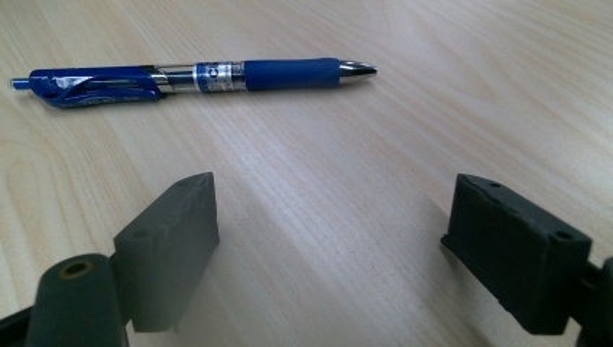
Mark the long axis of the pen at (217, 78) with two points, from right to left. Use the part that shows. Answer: (376, 70) and (12, 89)
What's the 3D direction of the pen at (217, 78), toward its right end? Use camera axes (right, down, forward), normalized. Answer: x=1.00, y=-0.06, z=0.03
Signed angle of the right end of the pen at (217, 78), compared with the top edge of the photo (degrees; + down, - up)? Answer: -3
